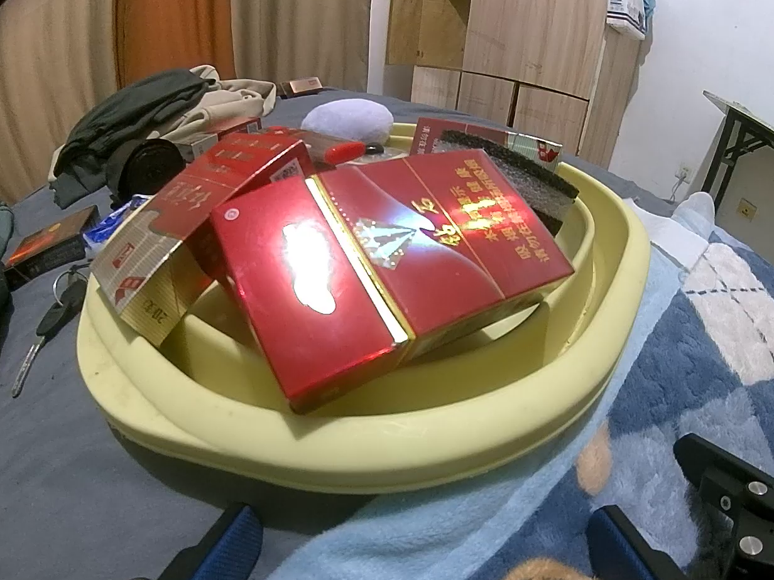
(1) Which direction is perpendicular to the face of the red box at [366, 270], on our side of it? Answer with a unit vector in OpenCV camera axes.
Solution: (0.18, -0.53, -0.83)
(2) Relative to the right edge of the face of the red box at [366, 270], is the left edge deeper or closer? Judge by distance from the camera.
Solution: Closer.
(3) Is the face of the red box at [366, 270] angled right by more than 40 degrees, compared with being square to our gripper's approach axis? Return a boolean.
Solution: False
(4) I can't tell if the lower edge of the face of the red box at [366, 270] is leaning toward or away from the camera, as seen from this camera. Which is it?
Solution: Toward.
